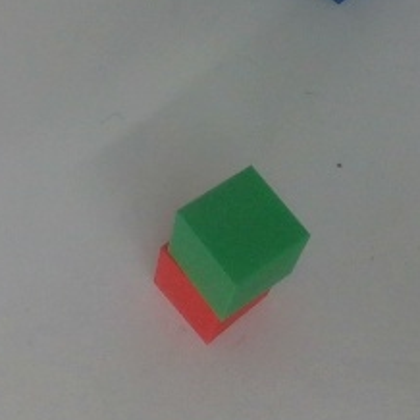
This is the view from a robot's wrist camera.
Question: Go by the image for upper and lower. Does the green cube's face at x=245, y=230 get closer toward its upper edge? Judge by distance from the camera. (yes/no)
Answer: No

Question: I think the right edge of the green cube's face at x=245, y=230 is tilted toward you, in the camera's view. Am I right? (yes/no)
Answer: No

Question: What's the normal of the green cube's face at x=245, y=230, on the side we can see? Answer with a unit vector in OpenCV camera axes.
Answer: x=0.11, y=-0.38, z=-0.92

